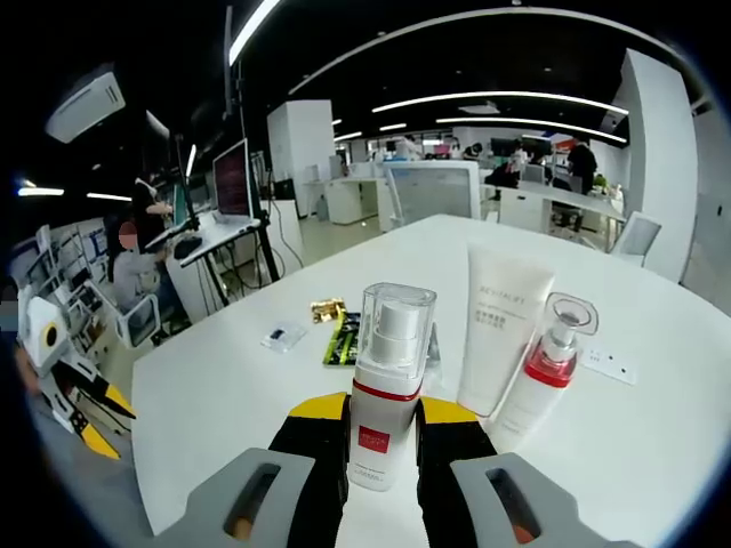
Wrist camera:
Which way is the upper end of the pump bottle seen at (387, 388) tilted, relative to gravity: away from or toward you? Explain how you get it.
Ends: upper (404, 285); lower (366, 489)
Axis, lower to upper (right, down, forward): x=0.12, y=-0.98, z=-0.14
Up: x=-0.11, y=-0.89, z=-0.45
Result: away from me

